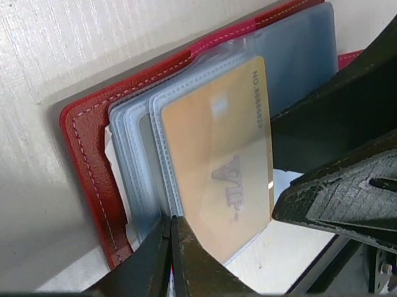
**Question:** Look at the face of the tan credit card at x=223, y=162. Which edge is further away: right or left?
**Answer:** Right

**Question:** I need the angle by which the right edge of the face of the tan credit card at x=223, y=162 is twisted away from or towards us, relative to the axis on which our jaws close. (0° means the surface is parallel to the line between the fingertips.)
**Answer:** 43° away

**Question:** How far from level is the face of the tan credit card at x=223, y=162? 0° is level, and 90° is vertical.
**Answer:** 3°

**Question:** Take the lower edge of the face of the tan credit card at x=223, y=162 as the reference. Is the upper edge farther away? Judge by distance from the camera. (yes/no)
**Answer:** No

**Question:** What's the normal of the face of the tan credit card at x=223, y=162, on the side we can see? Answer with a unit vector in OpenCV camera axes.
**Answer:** (0.72, 0.18, -0.67)

